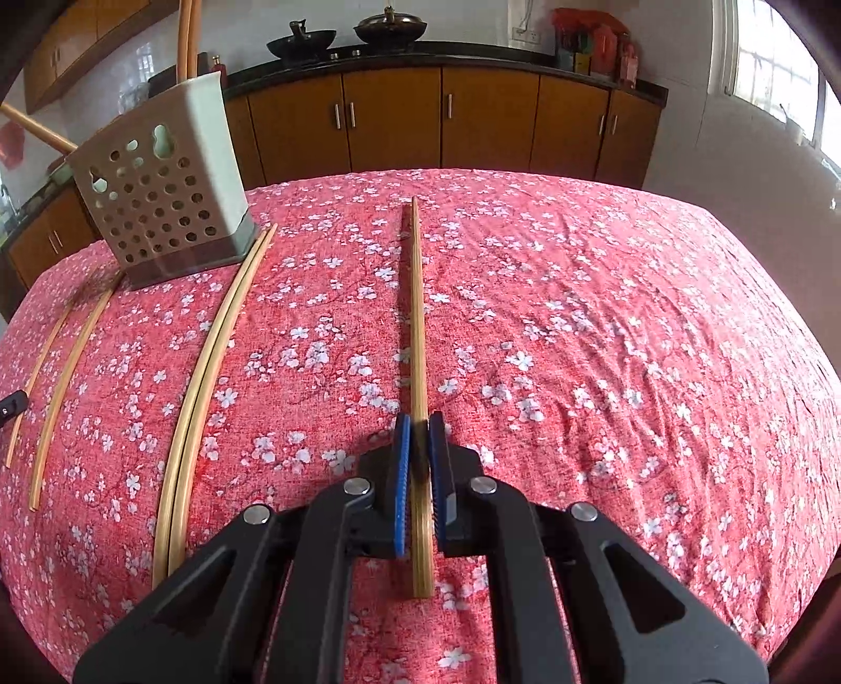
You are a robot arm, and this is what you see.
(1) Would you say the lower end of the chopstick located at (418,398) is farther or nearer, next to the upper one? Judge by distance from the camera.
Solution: nearer
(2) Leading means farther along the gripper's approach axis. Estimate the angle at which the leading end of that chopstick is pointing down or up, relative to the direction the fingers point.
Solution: 33 degrees up
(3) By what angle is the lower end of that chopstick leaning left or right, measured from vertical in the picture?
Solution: 1 degree right
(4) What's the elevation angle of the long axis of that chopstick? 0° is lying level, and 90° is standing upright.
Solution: 1 degree
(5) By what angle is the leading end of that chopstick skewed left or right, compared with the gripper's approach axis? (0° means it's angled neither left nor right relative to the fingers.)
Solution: 1 degree left
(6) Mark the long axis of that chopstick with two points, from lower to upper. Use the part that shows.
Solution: (422,597) and (415,197)
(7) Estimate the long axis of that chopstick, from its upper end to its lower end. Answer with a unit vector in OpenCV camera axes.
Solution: x=0.02, y=0.74, z=-0.67
